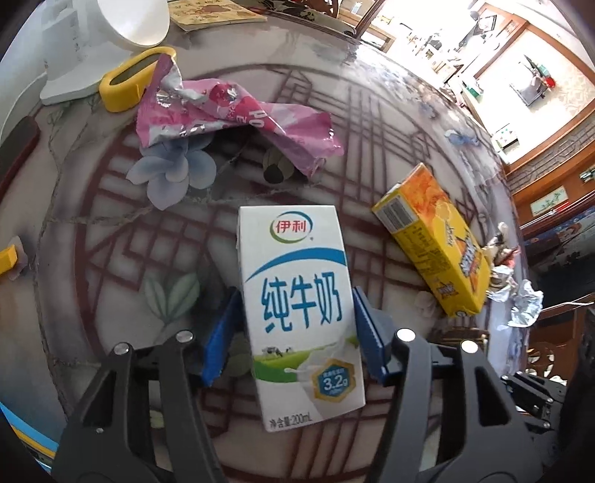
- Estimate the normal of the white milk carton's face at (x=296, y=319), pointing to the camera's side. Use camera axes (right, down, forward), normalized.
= (0.24, -0.26, -0.93)
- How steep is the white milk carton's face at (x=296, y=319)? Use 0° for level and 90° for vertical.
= 4 deg
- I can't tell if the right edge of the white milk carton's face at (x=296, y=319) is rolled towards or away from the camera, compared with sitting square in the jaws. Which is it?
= away from the camera
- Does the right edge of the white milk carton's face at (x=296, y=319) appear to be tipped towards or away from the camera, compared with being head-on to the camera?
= away from the camera
